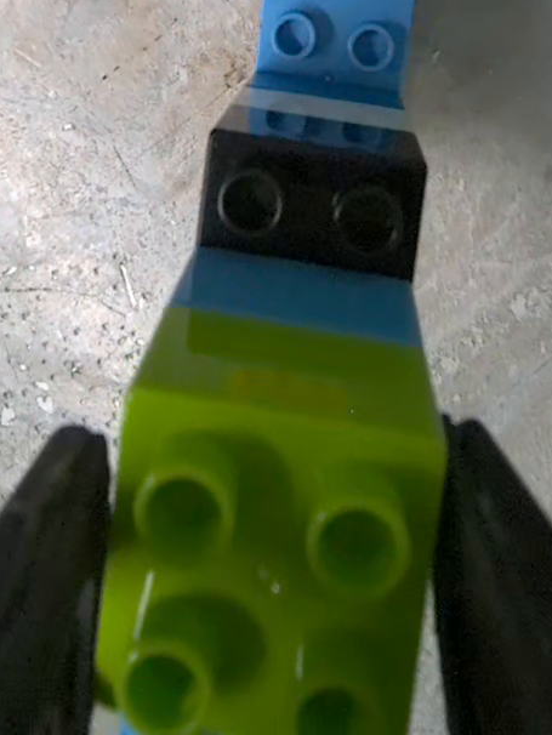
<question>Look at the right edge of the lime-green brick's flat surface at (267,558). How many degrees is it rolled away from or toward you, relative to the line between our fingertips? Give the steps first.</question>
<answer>Normal (right, down, forward): x=-0.01, y=0.32, z=-0.95
Line between the fingertips: x=1.00, y=0.00, z=0.02
Result: 2 deg toward me</answer>
